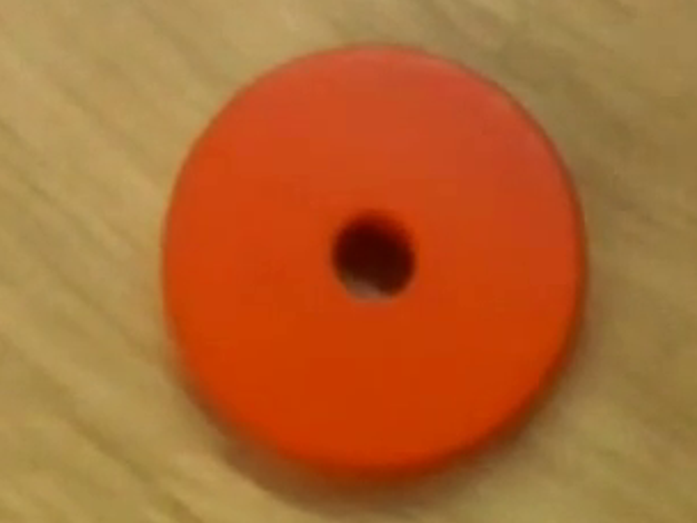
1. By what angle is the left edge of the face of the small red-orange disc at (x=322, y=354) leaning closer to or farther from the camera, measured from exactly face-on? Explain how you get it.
Normal (right, down, forward): (-0.01, -0.18, -0.98)
Result: 2° farther from the camera
